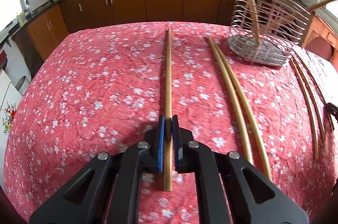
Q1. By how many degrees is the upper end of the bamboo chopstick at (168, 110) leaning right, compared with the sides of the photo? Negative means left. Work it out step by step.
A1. Ends: upper (168, 28); lower (168, 191)
Result: 0

